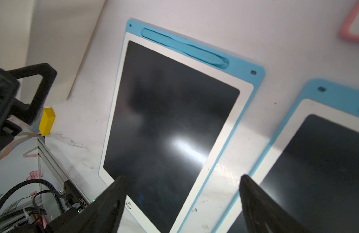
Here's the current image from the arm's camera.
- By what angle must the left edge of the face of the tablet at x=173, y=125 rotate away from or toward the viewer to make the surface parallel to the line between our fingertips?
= turn it 27 deg toward the viewer
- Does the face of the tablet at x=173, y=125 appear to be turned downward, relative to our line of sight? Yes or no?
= yes
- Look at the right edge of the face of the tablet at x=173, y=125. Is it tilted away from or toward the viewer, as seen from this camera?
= toward
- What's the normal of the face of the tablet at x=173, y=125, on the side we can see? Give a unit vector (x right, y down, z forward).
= (-0.47, 0.19, -0.86)
